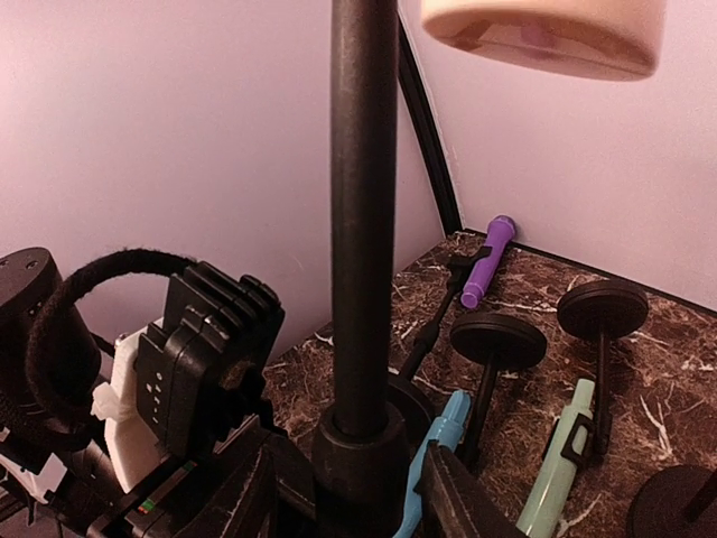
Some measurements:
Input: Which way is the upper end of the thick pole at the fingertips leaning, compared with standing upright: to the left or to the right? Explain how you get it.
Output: Ends: upper <363, 0>; lower <360, 437>
Axis, lower to upper (right, down, forward): (0.01, -0.95, -0.32)
Up: (-0.33, -0.80, -0.50)
Result: to the right
